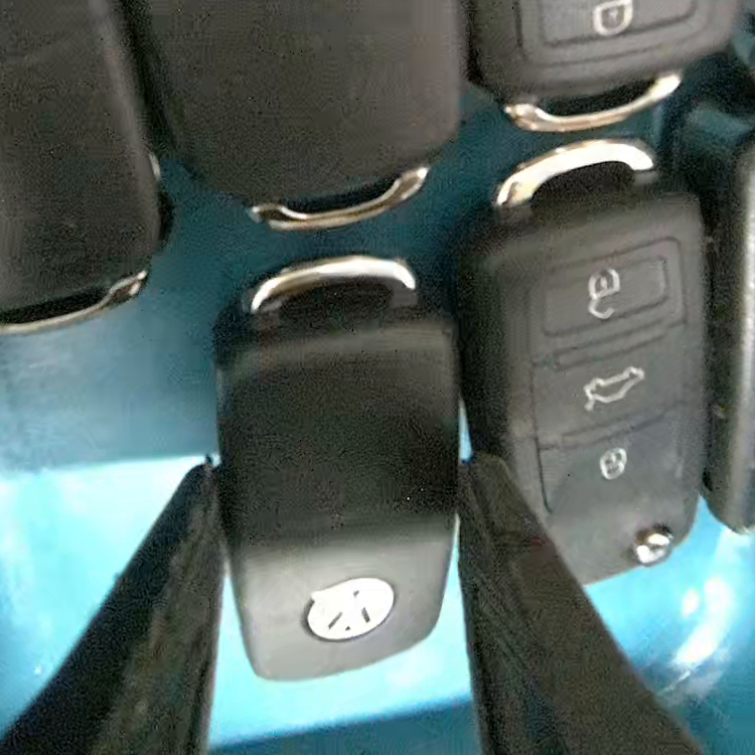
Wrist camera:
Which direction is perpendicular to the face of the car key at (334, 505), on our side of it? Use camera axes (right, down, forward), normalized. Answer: (0.18, 0.59, -0.79)
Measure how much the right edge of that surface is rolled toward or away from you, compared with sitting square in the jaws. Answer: 8 deg away
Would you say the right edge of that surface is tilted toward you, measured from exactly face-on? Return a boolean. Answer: false
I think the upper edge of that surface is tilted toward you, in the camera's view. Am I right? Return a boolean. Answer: true
